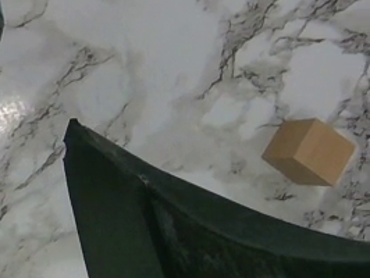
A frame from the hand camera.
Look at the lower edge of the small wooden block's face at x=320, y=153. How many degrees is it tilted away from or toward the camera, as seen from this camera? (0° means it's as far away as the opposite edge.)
3 degrees toward the camera.
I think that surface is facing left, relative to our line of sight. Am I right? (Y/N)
N
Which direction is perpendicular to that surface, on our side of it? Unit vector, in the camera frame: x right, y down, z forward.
(0.45, -0.05, -0.89)
